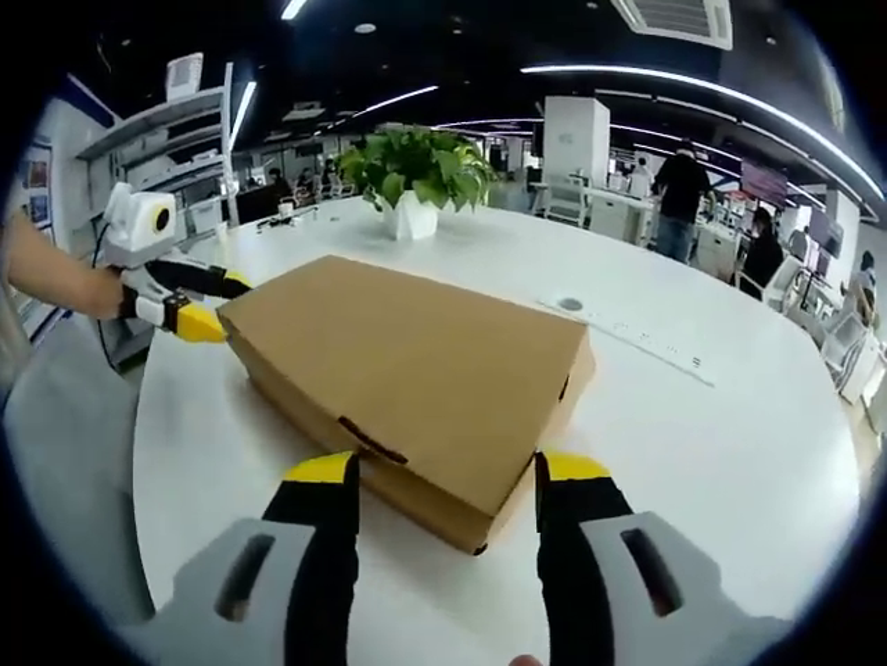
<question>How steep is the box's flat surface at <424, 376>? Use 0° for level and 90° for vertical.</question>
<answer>2°</answer>
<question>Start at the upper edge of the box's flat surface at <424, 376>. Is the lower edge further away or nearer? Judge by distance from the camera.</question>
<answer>nearer</answer>
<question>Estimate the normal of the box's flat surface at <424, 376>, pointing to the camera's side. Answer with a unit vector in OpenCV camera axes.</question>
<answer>(-0.05, -0.82, -0.57)</answer>
